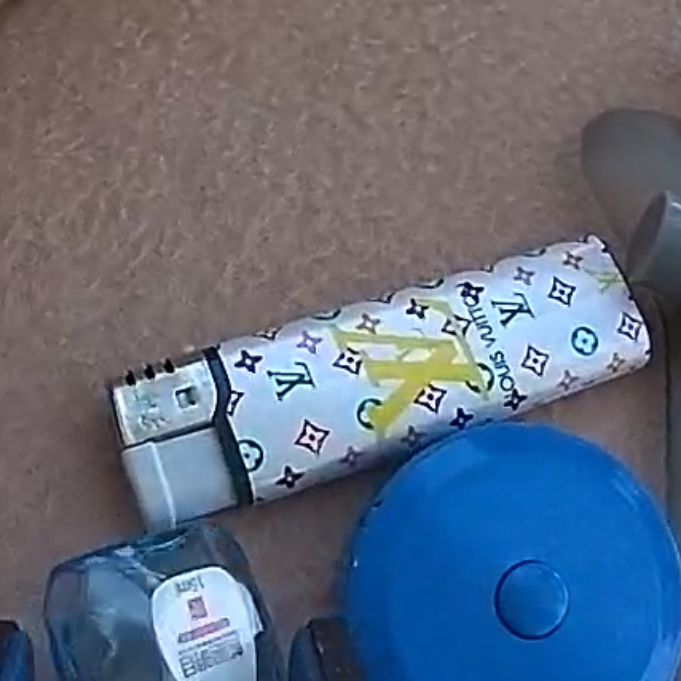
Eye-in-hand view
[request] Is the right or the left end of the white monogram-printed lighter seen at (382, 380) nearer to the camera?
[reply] left
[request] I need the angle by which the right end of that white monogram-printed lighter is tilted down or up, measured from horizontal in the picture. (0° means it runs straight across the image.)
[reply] up by 20°
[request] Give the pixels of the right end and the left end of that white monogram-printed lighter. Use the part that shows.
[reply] (637, 286) and (125, 472)
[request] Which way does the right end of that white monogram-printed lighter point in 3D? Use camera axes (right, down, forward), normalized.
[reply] (0.91, -0.31, 0.29)
